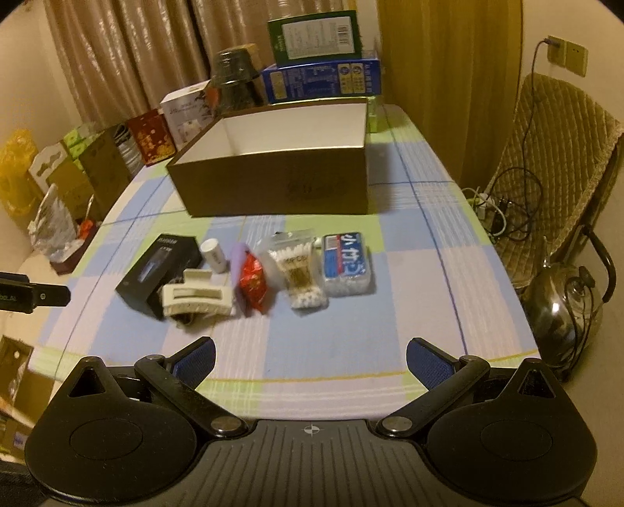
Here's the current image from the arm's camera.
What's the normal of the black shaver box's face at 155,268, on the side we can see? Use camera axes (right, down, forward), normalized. (-0.13, -0.71, -0.69)
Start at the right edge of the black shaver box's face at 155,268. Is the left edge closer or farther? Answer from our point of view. farther
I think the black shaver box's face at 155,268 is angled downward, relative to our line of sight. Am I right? no
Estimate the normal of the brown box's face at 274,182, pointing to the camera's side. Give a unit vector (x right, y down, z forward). (-0.18, 0.74, -0.65)
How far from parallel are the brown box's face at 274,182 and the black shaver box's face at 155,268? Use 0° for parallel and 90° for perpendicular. 87°
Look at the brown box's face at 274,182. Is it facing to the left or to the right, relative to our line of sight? left
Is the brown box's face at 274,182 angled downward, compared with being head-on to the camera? yes
